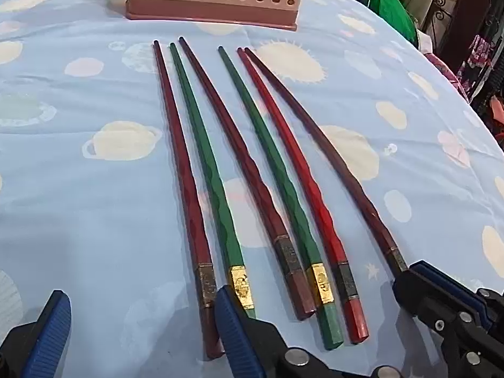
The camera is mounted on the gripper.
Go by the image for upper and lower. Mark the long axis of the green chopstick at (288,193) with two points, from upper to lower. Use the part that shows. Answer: (219,47) and (336,347)
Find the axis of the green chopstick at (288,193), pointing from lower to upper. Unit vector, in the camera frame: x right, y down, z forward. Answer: x=-0.26, y=-0.78, z=0.57
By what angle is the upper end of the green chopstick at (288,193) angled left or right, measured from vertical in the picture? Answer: 21° left
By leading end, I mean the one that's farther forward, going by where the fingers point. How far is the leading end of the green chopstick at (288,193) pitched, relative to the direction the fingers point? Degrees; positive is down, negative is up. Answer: -39
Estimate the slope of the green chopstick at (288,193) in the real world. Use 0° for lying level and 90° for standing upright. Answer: 1°
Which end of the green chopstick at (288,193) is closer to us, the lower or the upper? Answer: The lower end
